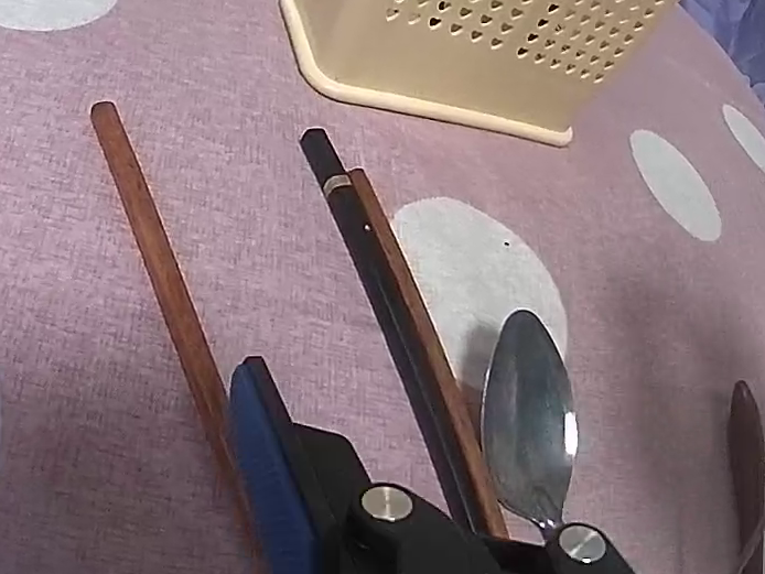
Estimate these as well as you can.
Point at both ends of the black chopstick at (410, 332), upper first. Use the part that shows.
(317, 125) and (485, 544)
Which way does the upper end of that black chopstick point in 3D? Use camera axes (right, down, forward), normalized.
x=-0.38, y=-0.87, z=0.32
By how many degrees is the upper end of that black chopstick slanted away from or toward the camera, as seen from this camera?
16 degrees away.
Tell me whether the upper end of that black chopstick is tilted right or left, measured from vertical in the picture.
Left.
